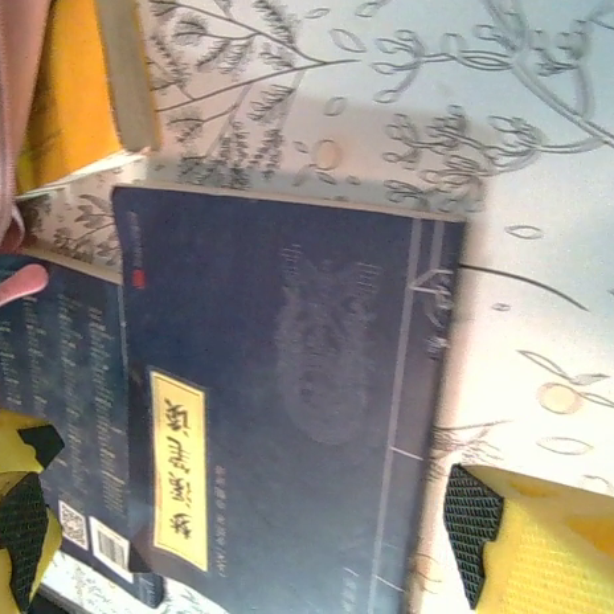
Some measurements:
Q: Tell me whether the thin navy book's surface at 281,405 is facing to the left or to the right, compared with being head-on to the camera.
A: left
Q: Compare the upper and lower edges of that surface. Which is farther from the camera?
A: lower
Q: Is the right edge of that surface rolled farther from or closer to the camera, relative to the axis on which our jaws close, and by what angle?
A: 40 degrees closer
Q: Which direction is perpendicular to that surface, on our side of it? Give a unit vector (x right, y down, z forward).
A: x=-0.54, y=0.26, z=-0.80
